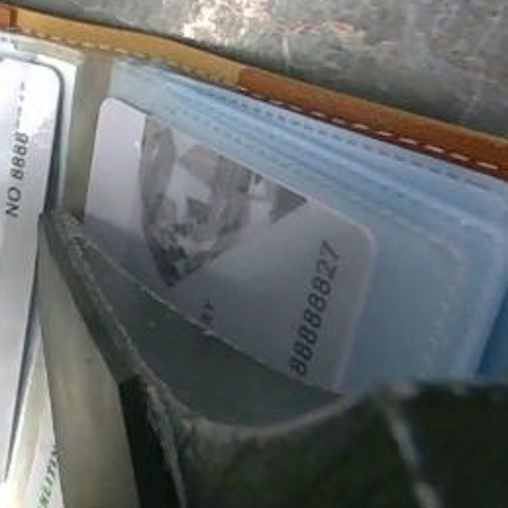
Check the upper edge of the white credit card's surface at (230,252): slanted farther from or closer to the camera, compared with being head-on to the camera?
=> closer
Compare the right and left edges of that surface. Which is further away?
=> left
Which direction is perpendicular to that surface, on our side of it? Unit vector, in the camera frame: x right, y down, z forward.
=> (-0.39, 0.23, -0.89)
